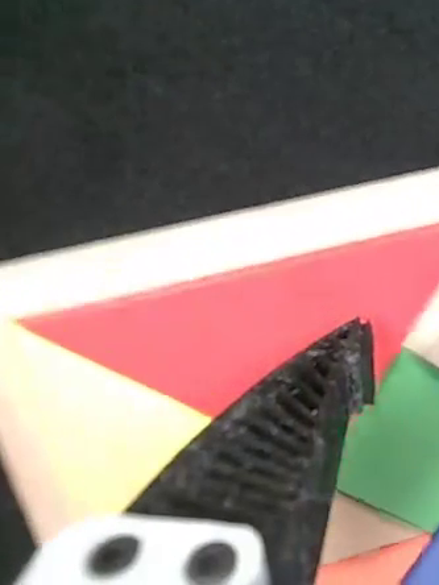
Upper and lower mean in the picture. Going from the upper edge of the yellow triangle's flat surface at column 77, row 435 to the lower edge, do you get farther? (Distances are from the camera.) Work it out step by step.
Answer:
Normal (right, down, forward): x=-0.07, y=0.30, z=-0.95
Result: Yes.
